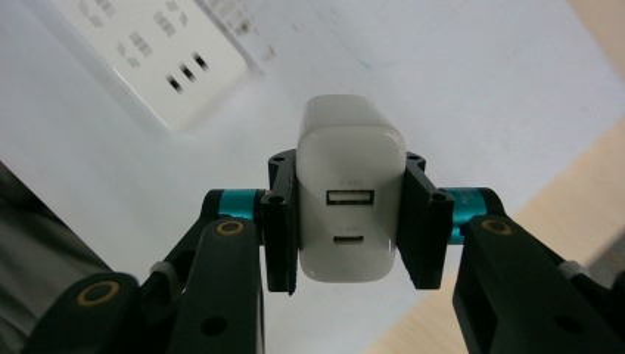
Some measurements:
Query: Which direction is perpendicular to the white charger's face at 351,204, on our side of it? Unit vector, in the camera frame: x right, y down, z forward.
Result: [0.02, 0.32, -0.95]
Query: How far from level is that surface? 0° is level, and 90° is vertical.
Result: 15°.
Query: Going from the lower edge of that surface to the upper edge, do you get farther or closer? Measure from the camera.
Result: Closer.
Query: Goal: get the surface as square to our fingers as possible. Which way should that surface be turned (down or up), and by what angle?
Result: 0°.
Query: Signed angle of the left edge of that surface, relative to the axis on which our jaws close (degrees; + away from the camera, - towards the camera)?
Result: -1
